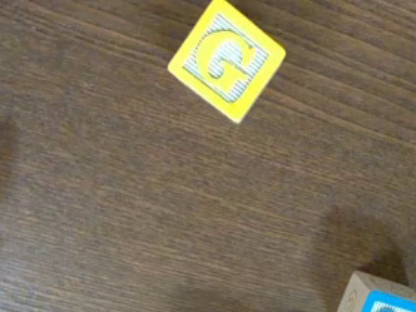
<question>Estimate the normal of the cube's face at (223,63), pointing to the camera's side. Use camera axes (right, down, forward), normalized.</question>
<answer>[-0.06, 0.03, -1.00]</answer>
